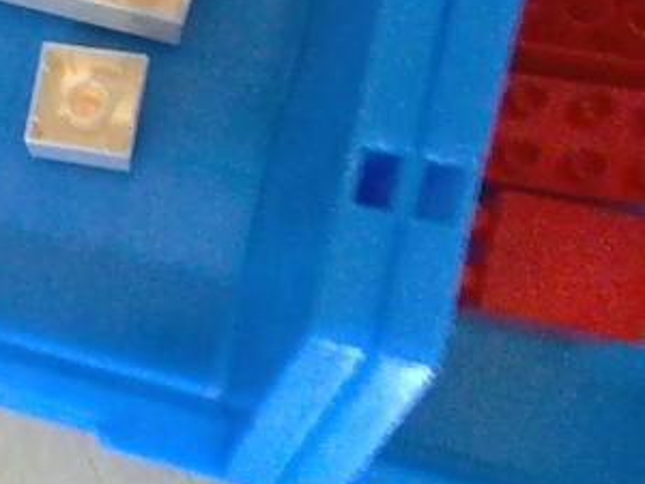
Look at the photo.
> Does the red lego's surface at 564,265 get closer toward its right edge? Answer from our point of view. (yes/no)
No
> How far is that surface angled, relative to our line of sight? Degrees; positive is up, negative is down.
7
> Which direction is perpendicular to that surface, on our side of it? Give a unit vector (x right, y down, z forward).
x=0.20, y=-0.14, z=-0.97
